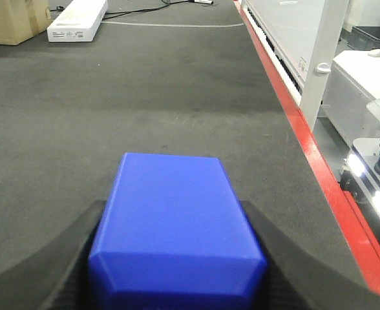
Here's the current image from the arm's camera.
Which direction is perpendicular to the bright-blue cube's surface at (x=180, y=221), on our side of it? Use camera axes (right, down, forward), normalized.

[0.10, -0.90, -0.43]

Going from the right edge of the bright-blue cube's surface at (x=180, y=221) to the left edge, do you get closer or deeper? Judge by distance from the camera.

Closer.

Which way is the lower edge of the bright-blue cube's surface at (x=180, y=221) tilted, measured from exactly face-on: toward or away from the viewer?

Toward the viewer.

